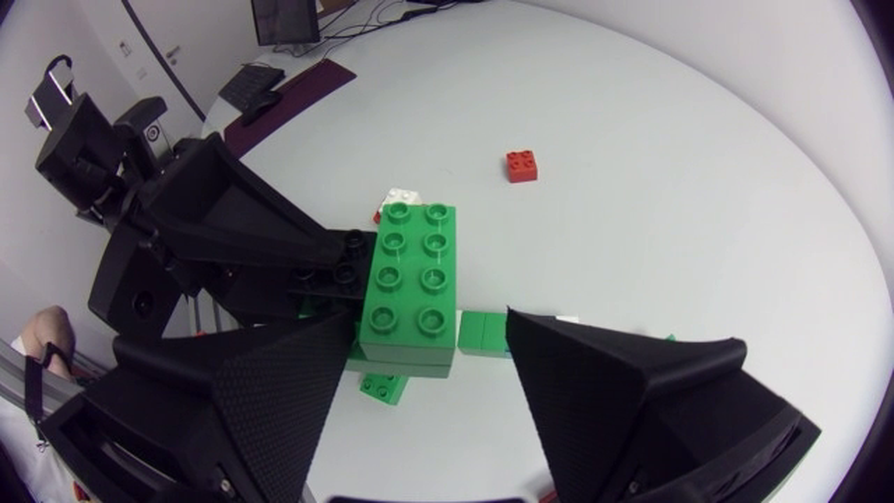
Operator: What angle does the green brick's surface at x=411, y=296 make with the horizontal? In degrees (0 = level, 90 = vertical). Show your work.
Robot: Normal (right, down, forward): x=0.00, y=-0.53, z=-0.85
Up: x=-0.21, y=-0.49, z=-0.85
Result: 12 degrees
